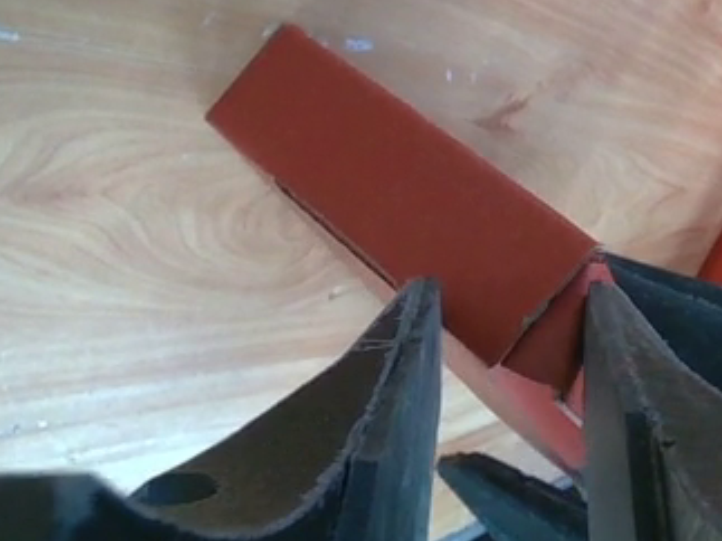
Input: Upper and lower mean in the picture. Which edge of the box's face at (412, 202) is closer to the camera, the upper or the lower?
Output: the lower edge
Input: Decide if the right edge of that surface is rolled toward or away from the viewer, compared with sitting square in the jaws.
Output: toward the viewer
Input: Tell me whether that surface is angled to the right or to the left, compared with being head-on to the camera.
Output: to the left
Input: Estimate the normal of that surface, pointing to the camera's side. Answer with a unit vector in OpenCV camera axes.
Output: [-0.41, -0.30, -0.86]
